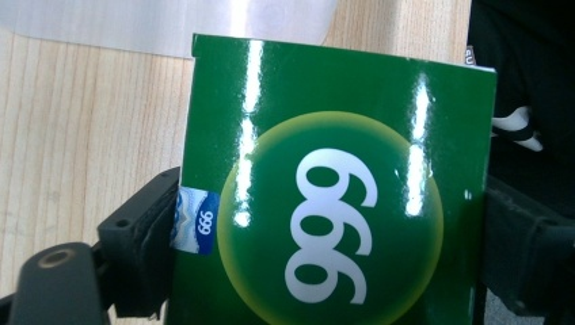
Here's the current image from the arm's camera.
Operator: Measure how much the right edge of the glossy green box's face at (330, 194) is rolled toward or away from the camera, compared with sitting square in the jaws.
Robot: Toward the camera by 1°.
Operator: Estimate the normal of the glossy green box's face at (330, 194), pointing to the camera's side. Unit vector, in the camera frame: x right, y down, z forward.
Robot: [-0.02, 0.02, -1.00]
